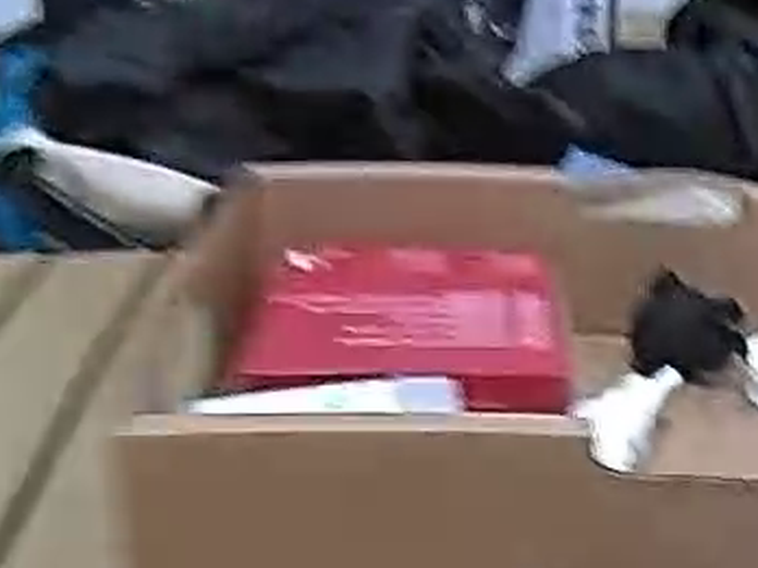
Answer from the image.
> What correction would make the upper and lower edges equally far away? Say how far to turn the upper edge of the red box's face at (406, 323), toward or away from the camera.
Turn it toward the camera by 63°.
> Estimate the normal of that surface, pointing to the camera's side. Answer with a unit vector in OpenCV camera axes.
x=0.02, y=-0.91, z=-0.42
